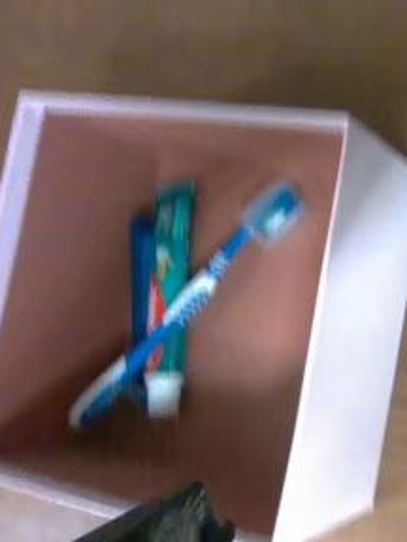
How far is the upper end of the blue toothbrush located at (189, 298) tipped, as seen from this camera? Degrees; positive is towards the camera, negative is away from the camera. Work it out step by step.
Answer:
Ends: upper (291, 186); lower (72, 428)
Axis, lower to upper (right, down, forward): (0.63, -0.76, -0.16)
Result: 12
